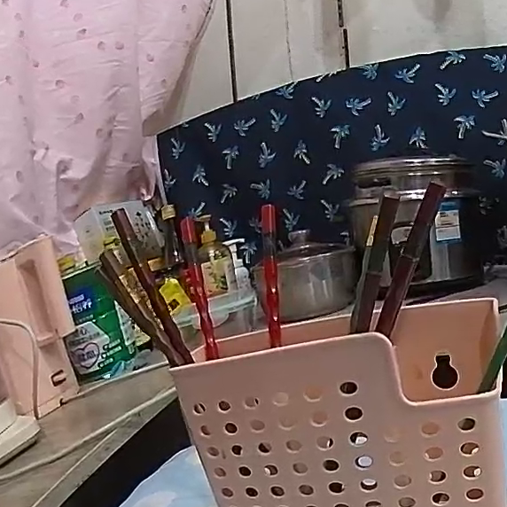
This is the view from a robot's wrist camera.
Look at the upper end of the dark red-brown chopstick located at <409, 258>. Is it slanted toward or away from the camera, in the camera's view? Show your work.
Ends: upper <438, 183>; lower <382, 335>
Axis, lower to upper (right, down, forward): [0.18, -0.96, -0.23]
Result: Toward.

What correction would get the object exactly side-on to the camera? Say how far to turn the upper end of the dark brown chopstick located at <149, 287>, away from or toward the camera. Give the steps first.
Ends: upper <115, 209>; lower <187, 364>
Axis, lower to upper (right, down, forward): [-0.42, -0.91, 0.01]
Result: Turn it toward the camera by 3°.

